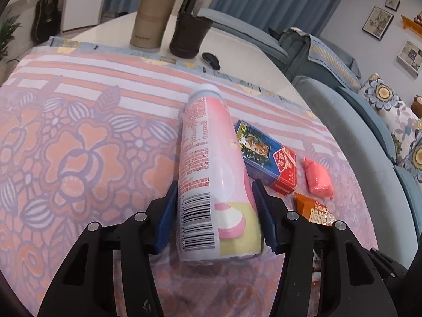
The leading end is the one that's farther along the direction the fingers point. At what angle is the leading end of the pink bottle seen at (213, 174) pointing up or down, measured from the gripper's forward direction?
Up by 32 deg

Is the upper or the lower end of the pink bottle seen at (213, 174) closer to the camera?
Lower

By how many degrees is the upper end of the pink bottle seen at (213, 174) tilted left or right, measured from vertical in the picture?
Left by 6 deg

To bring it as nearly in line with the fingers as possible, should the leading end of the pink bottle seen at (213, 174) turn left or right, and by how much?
Turn it right by 7 deg

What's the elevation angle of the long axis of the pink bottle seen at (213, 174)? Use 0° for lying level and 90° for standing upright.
1 deg

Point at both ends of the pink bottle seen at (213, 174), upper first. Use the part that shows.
(203, 84) and (224, 262)

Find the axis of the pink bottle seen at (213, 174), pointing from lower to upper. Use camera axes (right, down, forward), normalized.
(-0.08, -0.79, 0.60)

